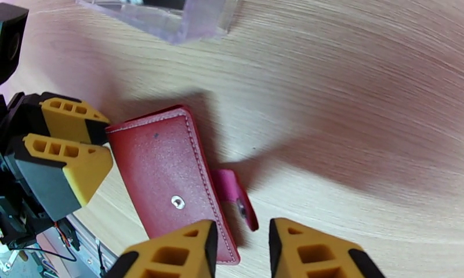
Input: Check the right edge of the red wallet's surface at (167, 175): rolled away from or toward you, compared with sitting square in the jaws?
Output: Toward me
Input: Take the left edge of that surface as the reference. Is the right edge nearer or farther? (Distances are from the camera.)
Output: Nearer
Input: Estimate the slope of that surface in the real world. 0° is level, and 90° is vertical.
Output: 4 degrees
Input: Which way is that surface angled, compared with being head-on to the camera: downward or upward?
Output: Downward
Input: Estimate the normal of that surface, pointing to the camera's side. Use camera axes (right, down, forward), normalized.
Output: x=-0.36, y=0.30, z=-0.88
